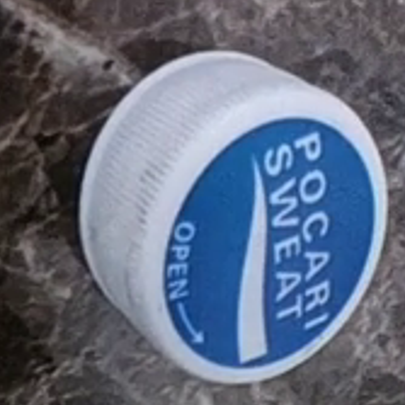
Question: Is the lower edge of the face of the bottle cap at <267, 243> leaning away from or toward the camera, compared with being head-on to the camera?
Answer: Away.

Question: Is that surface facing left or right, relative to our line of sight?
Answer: Right.

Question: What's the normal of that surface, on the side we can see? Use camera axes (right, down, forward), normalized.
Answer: (0.53, 0.28, -0.80)

